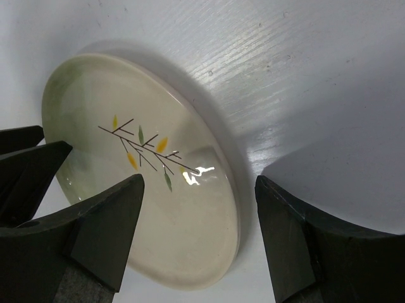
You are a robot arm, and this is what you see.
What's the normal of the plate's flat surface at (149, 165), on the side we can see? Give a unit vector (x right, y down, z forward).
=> x=-0.48, y=0.44, z=-0.76
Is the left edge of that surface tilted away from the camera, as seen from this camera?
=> yes
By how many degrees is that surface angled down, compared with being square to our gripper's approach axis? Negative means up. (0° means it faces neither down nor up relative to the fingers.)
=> -21
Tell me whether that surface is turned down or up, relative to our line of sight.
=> down
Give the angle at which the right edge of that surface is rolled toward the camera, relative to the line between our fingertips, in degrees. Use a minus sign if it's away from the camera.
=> 27
